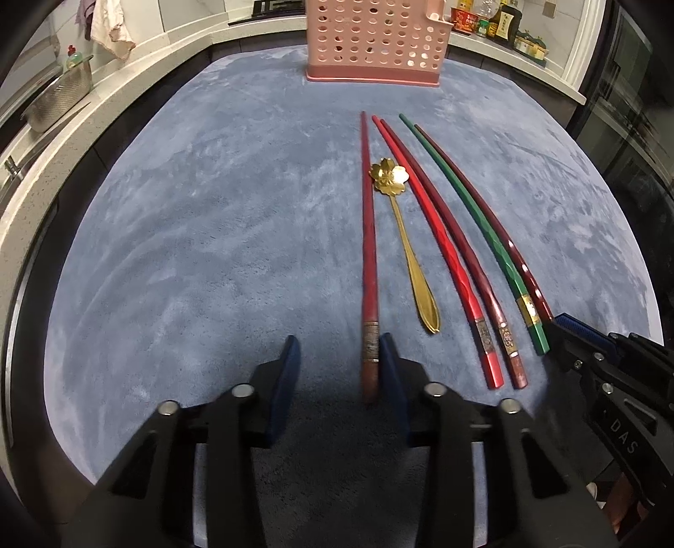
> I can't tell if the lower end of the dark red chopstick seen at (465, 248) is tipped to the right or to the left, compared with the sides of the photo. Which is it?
right
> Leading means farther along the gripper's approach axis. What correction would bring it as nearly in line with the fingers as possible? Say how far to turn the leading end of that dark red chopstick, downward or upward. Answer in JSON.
{"turn": "down", "degrees": 47}
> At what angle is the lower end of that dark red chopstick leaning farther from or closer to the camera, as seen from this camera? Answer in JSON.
{"direction": "closer", "degrees": 29}
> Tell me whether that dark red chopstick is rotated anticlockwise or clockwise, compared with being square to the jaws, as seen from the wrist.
anticlockwise
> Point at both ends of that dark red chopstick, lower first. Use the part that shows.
(522, 388) and (381, 120)
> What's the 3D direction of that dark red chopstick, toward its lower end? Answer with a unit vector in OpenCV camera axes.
[0.25, 0.86, -0.44]
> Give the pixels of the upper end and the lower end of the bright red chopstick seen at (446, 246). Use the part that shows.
(373, 115) and (496, 388)
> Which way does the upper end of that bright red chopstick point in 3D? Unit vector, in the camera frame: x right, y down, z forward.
[-0.20, -0.87, 0.44]
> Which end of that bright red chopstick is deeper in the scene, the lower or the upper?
upper
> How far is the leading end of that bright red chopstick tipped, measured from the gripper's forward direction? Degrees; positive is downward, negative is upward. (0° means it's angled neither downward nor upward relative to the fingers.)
-48
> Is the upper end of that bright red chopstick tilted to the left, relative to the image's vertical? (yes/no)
yes
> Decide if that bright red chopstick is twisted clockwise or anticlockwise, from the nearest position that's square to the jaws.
anticlockwise
